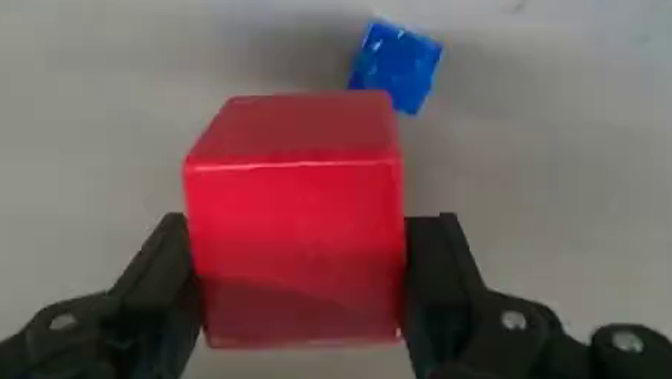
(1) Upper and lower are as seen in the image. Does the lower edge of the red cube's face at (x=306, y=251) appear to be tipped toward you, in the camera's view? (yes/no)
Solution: no
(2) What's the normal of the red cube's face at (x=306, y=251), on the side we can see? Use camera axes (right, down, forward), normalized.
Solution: [-0.03, 0.40, -0.91]
